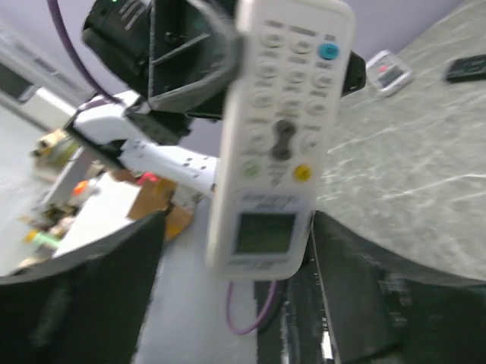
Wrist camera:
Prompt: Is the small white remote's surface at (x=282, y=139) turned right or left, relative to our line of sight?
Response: Right

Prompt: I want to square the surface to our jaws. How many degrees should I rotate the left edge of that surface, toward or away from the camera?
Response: Turn it 16° away from the camera

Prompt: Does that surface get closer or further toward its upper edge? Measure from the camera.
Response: Closer

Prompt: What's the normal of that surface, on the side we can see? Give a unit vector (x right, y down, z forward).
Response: x=0.25, y=0.33, z=-0.91

